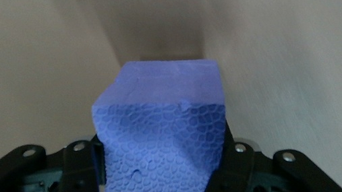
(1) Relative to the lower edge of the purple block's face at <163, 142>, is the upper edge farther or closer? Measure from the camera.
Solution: Closer.
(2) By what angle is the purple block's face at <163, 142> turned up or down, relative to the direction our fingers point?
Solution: Down by 5 deg.
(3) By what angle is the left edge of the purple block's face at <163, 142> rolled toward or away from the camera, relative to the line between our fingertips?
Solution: Away from the camera by 8 deg.
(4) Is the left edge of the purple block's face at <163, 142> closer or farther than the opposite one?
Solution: Farther.
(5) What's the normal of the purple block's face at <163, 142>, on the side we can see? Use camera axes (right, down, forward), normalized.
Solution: (-0.19, 0.40, -0.90)
